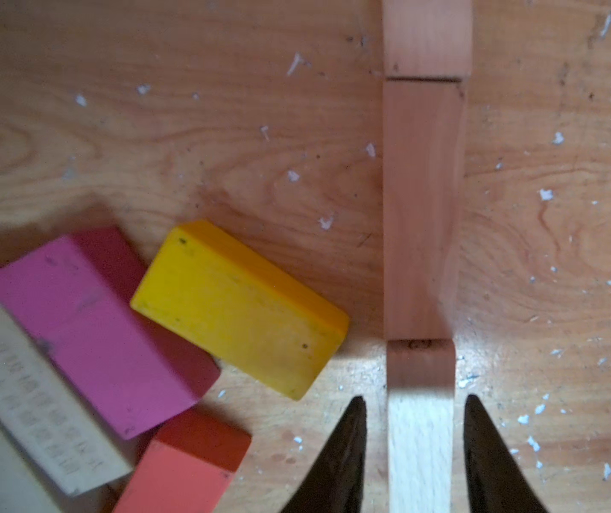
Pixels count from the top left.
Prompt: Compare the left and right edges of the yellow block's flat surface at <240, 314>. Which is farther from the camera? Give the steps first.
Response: Normal (right, down, forward): [-0.27, 0.25, -0.93]
Result: the left edge

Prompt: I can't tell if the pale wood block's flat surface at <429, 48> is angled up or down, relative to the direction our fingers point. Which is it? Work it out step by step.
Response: Normal (right, down, forward): [-0.29, 0.21, -0.93]
Fingers: [0.31, -0.47, 0.82]
Result: up

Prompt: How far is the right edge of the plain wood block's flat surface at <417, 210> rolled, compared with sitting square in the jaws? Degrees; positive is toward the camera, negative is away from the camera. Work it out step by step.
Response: Normal (right, down, forward): [-0.29, 0.25, -0.92]
Line between the fingertips: [0.93, 0.00, -0.36]
Result: -3

